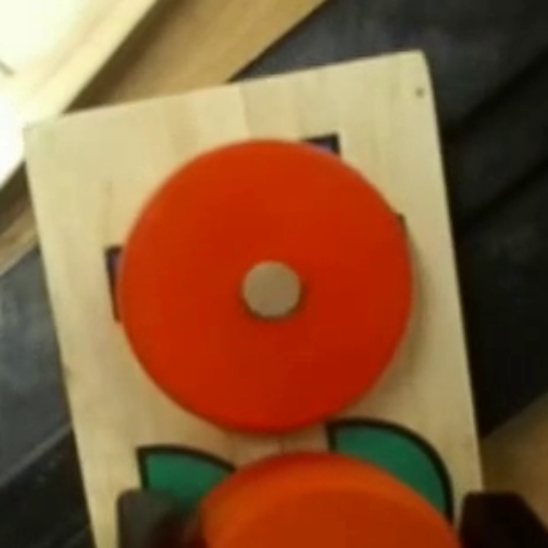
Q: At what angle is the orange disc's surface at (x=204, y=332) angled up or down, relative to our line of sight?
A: Down by 4 degrees
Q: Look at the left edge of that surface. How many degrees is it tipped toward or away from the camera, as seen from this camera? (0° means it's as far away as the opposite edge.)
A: Toward the camera by 2 degrees
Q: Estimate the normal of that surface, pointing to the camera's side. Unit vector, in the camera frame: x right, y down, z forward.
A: (0.08, 0.02, -1.00)
